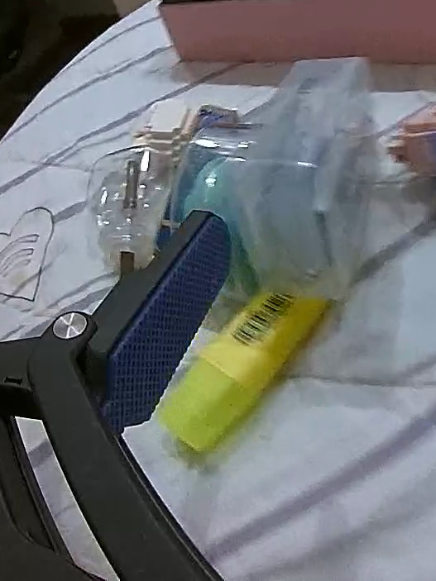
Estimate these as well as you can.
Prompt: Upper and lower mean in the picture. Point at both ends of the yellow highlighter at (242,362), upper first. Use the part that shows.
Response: (307,283) and (178,438)

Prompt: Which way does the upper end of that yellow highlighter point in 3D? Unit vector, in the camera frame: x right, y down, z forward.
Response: [0.66, -0.72, 0.19]

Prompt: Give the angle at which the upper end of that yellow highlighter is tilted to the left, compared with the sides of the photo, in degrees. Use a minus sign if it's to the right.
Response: -40

